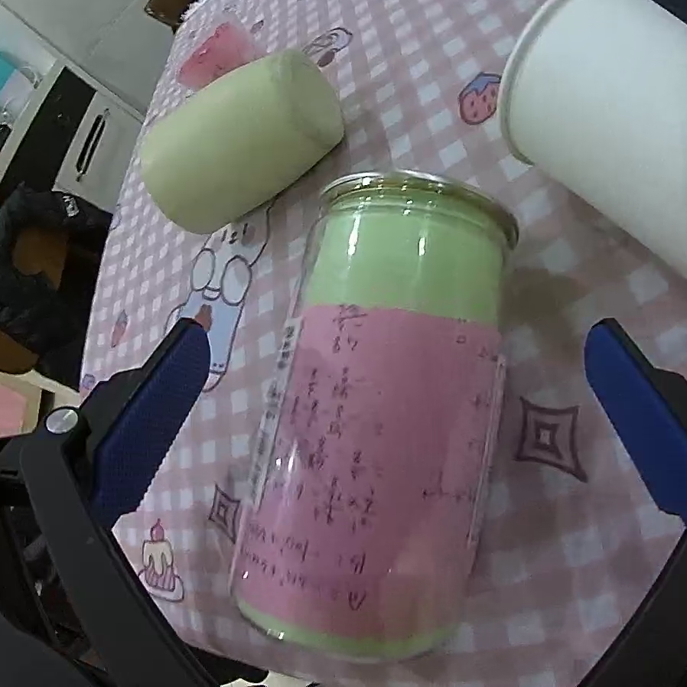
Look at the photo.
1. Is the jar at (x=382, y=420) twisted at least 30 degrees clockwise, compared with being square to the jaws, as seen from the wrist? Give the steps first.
Ends: upper (x=430, y=175); lower (x=330, y=654)
Axis, lower to upper (right, down, forward): x=0.23, y=-0.96, z=0.17
Fingers: x=0.10, y=-0.55, z=0.83
Result: No.
